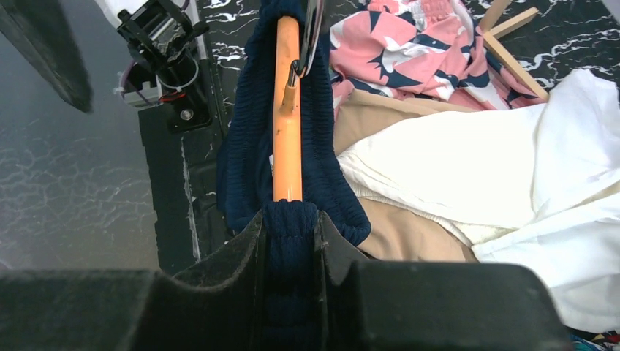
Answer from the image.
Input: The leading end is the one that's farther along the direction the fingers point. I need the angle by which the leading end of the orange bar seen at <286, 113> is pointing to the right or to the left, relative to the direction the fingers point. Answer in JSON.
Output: {"direction": "left", "degrees": 2}
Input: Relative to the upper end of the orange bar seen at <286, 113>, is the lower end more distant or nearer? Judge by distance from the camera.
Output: Nearer
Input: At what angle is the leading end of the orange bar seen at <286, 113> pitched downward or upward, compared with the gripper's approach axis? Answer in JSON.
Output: {"direction": "up", "degrees": 15}
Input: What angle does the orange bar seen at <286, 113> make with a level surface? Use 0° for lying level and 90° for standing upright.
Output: 7 deg
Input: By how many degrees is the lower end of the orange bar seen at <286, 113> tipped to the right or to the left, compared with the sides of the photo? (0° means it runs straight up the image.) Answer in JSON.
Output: {"direction": "right", "degrees": 1}
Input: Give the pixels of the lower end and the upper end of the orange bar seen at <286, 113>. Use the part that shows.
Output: <288, 200> and <284, 17>
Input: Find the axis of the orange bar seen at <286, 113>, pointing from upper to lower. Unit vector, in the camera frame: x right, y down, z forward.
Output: (0.05, 0.90, -0.43)
